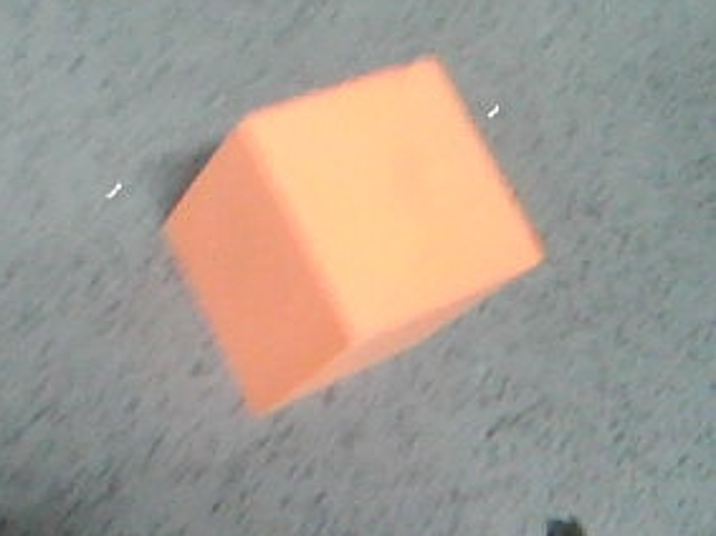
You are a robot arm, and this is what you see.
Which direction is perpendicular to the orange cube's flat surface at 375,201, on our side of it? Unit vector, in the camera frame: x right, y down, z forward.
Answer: x=0.42, y=-0.38, z=-0.82
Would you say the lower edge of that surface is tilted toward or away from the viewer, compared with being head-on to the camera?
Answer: Toward the viewer
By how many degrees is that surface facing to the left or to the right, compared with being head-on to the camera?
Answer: To the right by 29 degrees
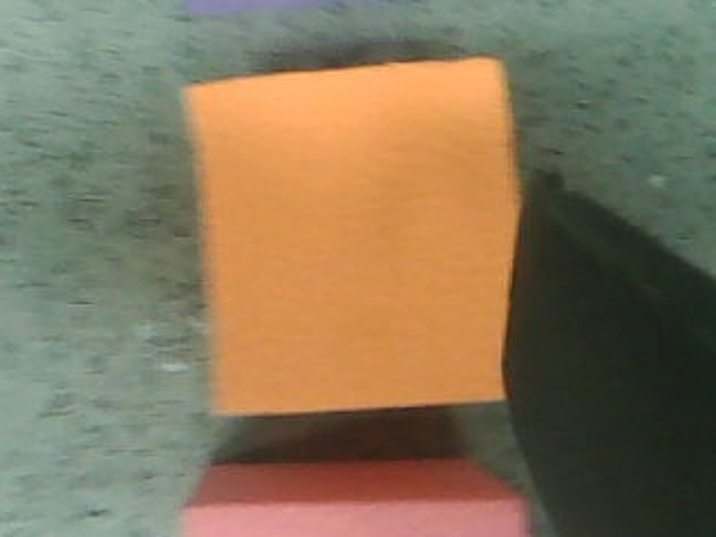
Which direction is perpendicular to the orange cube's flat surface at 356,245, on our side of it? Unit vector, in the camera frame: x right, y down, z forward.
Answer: x=0.06, y=-0.04, z=-1.00
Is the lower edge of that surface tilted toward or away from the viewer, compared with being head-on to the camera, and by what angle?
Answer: Toward the viewer by 3 degrees
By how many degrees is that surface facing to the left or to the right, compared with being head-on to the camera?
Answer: To the right by 3 degrees
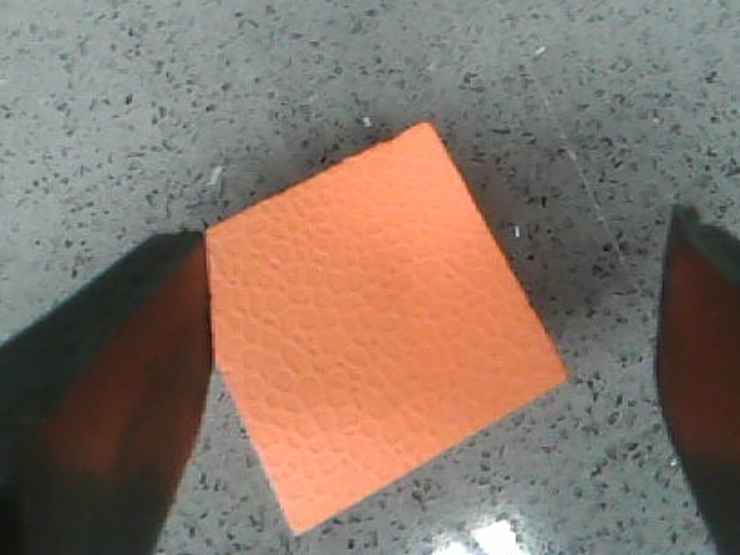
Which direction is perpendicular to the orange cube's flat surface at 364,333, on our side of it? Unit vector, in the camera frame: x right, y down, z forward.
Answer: x=0.01, y=-0.08, z=-1.00
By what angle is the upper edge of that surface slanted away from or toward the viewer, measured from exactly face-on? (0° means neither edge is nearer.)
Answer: Away from the viewer by 1 degree
